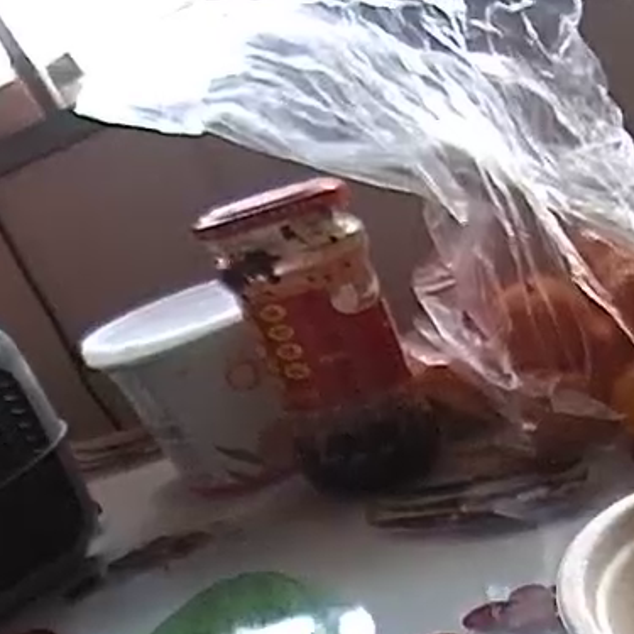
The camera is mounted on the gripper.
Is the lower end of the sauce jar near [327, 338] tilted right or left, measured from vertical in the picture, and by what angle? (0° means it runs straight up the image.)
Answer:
22° right.
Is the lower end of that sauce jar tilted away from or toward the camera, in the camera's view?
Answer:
Away.
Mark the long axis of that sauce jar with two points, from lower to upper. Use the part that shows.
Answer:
[383, 489] and [263, 192]
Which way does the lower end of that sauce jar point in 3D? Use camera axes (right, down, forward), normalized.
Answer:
(0.33, 0.93, 0.19)
